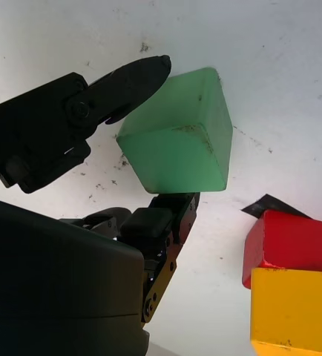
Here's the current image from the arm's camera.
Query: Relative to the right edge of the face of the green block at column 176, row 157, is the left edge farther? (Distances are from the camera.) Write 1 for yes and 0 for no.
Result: 1
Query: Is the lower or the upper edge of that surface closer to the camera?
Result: The upper edge.
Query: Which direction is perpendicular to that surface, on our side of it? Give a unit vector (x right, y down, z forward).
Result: [-0.24, 0.73, -0.65]
